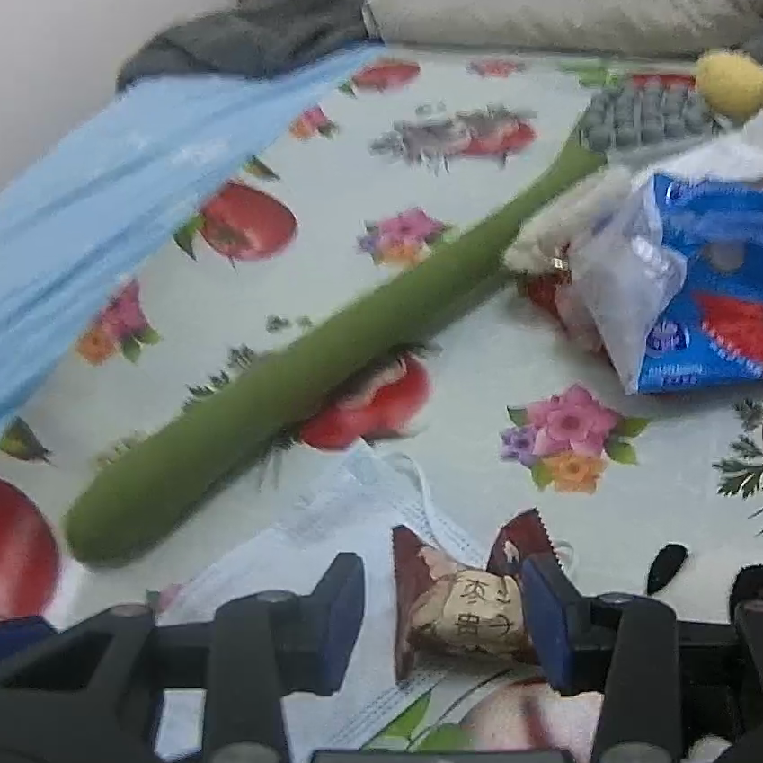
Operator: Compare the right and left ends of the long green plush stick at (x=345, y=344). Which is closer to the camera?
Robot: The left end.
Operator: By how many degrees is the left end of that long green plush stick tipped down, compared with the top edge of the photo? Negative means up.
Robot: 37
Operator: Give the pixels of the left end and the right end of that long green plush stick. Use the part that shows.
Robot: (x=77, y=561) and (x=628, y=144)
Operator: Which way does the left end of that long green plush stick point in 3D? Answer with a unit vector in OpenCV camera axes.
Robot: [-0.74, 0.59, -0.33]
